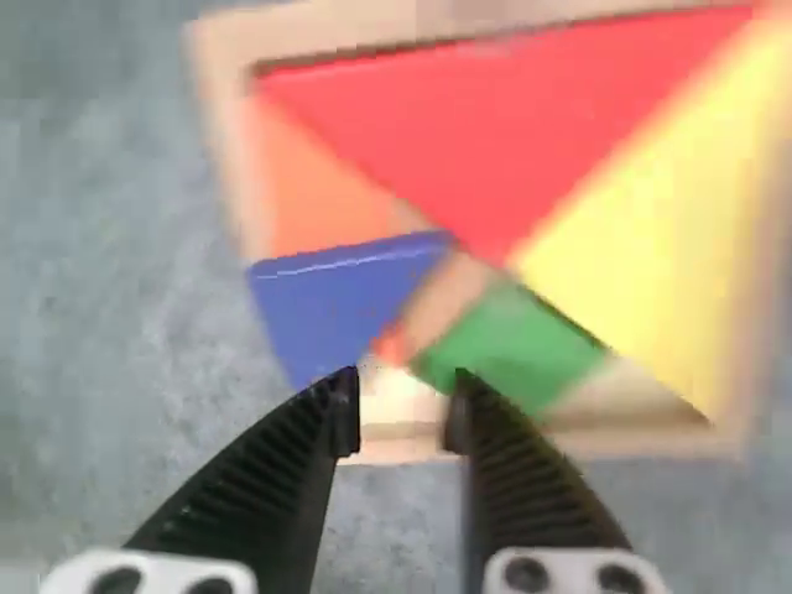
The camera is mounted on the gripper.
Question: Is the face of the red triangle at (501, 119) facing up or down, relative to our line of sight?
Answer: down

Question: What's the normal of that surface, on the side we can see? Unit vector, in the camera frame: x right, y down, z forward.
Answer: x=-0.12, y=0.47, z=-0.88

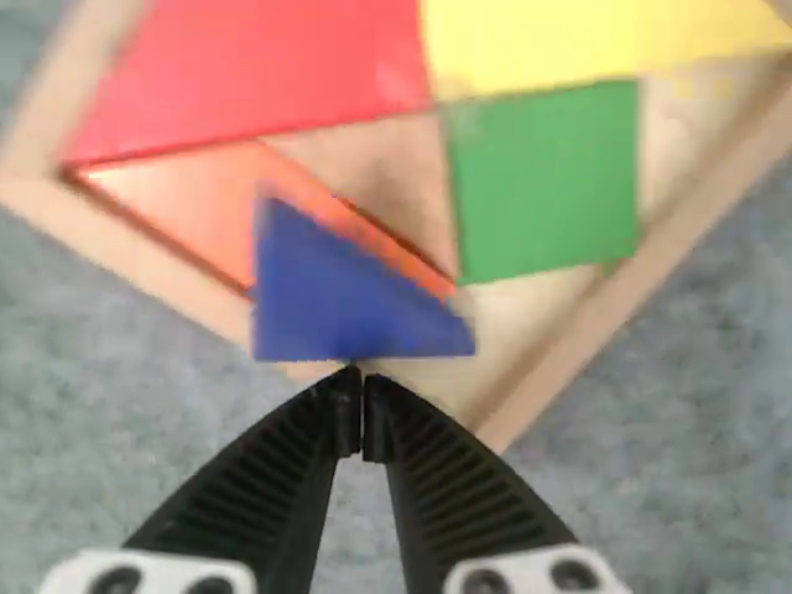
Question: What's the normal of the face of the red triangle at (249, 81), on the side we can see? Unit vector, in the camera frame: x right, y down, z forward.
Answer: x=0.03, y=0.30, z=-0.95

